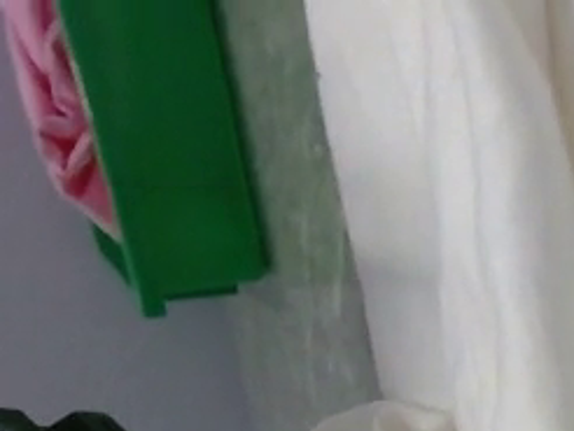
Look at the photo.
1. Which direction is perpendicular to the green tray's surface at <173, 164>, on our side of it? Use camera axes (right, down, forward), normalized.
[0.31, 0.07, -0.95]
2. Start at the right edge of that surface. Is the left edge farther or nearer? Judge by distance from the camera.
Nearer.
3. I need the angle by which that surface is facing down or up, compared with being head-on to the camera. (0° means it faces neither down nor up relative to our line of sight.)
Down by 2°.
